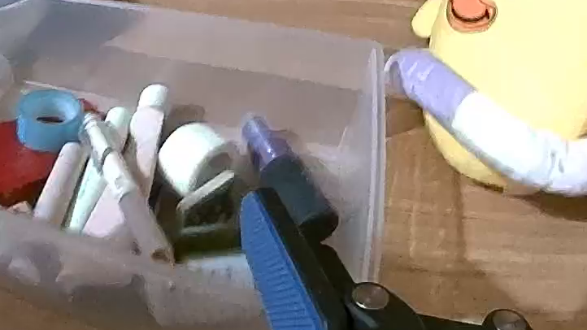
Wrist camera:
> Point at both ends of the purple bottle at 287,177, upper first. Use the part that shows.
246,117 and 327,237
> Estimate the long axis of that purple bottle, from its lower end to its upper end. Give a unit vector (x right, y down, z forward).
(-0.44, -0.60, 0.66)
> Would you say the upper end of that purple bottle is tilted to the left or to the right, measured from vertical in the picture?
To the left
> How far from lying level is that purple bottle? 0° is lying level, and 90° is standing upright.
7°
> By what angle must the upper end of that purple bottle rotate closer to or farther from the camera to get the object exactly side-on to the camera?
Turn it 42° closer to the camera
